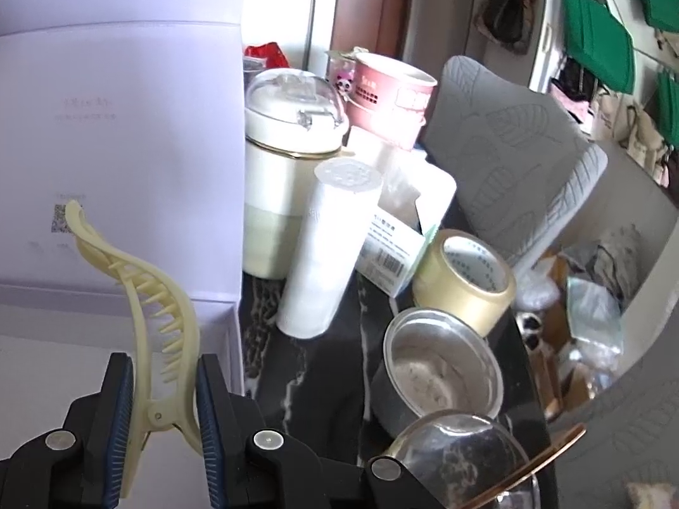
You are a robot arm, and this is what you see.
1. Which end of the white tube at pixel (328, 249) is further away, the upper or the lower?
Lower
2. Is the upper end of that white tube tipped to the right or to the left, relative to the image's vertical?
Right
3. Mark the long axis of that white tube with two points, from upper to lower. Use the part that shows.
(352, 158) and (298, 339)
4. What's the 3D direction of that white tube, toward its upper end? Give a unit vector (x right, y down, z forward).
[0.27, -0.77, -0.57]
